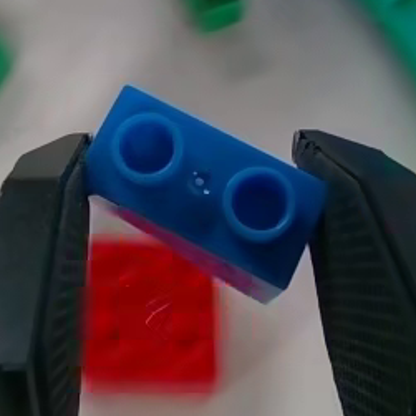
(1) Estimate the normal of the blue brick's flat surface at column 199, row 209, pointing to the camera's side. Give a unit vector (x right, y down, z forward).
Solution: [-0.11, -0.02, -0.99]
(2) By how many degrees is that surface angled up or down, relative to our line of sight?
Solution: up by 1 degree
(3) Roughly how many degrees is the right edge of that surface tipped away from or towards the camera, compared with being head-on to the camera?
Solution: towards by 7 degrees
